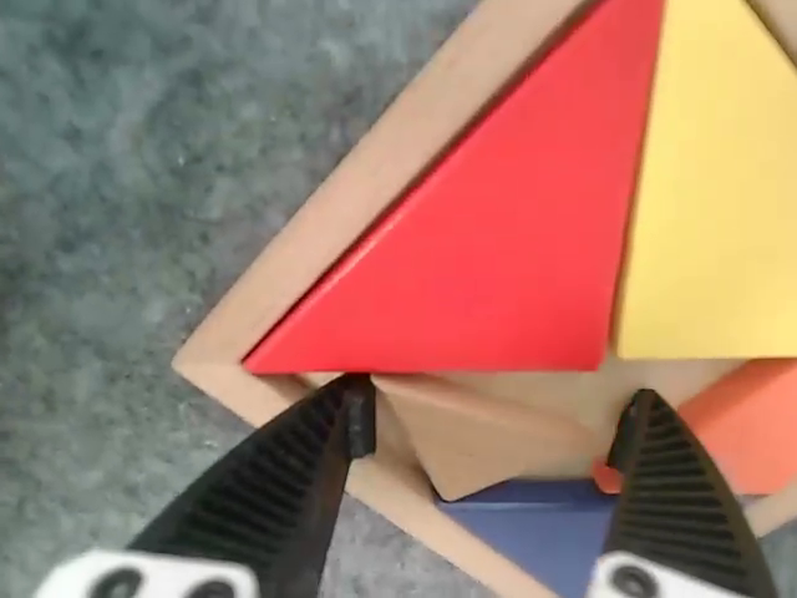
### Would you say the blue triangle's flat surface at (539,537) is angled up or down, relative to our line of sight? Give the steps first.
Normal (right, down, forward): (-0.08, 0.50, -0.86)
Result: down

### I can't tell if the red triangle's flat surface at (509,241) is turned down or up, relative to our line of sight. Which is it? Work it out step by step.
Normal (right, down, forward): (-0.03, 0.44, -0.90)
Result: down

